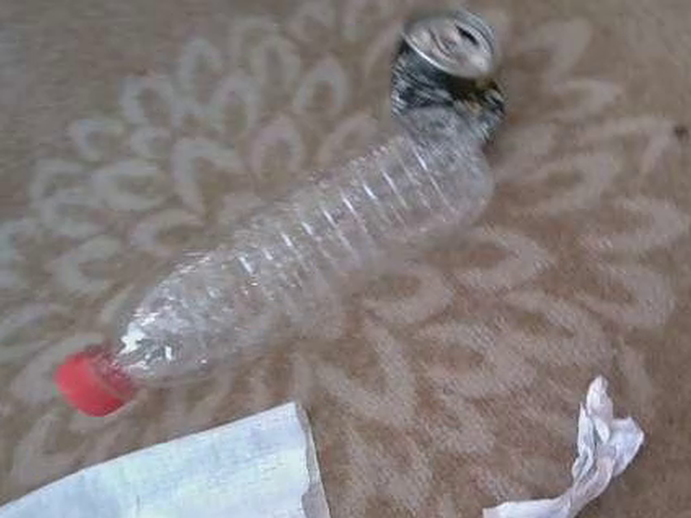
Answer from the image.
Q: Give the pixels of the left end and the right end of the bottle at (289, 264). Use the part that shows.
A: (72, 403) and (484, 140)
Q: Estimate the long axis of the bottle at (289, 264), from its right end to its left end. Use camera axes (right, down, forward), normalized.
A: [-0.83, 0.55, 0.00]
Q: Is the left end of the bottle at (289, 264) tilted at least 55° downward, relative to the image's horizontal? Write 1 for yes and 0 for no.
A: 0
